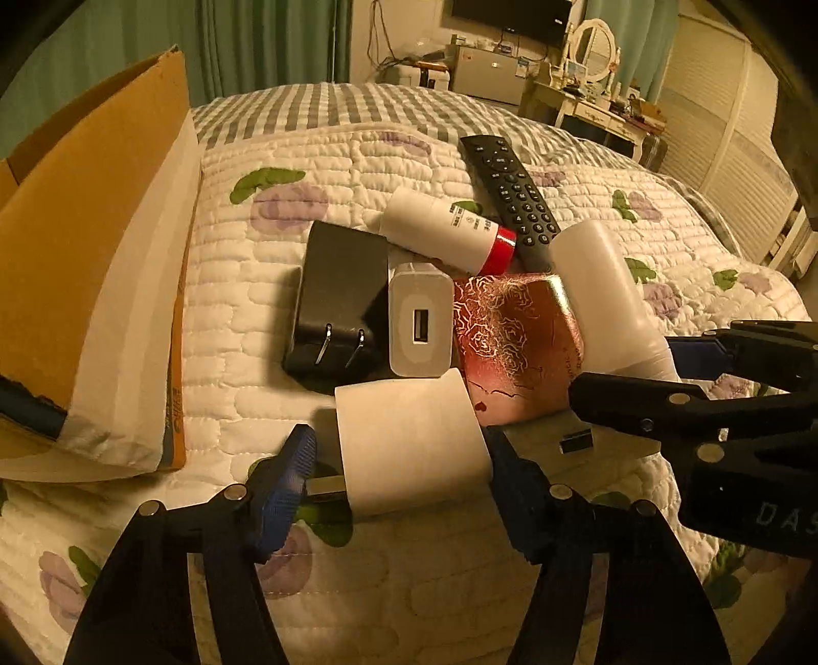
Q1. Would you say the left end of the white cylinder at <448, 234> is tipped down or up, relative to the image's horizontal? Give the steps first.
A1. Ends: left <385, 209>; right <509, 263>
Result: up

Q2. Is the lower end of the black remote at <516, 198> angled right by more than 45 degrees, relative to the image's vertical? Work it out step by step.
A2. Ends: lower <551, 270>; upper <474, 131>
Result: nope

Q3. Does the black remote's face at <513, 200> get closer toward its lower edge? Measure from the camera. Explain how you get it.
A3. Normal (right, down, forward): [-0.06, -0.33, -0.94]
Result: yep

